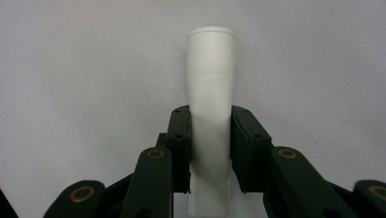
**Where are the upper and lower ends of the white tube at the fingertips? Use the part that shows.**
x=209, y=27 and x=211, y=216

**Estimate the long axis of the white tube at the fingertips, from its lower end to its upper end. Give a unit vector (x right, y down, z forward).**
x=-0.01, y=-1.00, z=-0.02

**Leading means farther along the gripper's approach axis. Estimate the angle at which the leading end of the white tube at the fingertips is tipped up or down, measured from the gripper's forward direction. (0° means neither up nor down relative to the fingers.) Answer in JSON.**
{"direction": "up", "degrees": 73}

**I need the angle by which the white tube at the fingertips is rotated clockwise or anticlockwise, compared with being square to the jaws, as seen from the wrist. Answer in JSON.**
{"direction": "anticlockwise", "degrees": 1}

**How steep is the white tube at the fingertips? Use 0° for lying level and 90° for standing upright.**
7°

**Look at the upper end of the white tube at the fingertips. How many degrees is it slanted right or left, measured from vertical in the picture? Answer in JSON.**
{"direction": "none", "degrees": 0}

